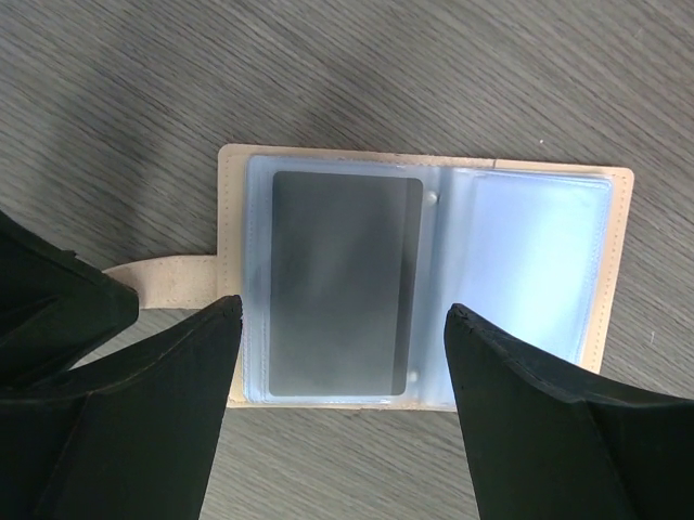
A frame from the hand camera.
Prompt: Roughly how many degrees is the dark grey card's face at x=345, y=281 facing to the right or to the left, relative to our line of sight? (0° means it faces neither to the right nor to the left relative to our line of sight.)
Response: to the right by 6 degrees

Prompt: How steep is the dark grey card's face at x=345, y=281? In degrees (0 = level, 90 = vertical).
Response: 3 degrees

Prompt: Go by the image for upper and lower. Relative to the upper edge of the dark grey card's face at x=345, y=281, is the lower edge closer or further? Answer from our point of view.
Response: further

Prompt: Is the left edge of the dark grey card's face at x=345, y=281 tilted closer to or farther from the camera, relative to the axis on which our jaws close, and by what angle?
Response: closer to the camera by 6 degrees

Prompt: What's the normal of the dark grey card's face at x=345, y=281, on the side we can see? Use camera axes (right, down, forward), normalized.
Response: x=0.10, y=0.17, z=-0.98

